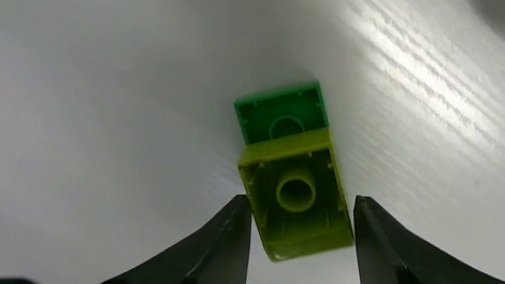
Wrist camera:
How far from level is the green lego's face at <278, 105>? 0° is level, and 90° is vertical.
1 degree.
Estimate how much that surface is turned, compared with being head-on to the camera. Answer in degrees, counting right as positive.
-4
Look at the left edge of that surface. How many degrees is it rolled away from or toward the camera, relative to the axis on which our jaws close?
0 degrees.
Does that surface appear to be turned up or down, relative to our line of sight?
Down.
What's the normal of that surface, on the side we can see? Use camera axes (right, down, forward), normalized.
(-0.12, 0.30, -0.95)
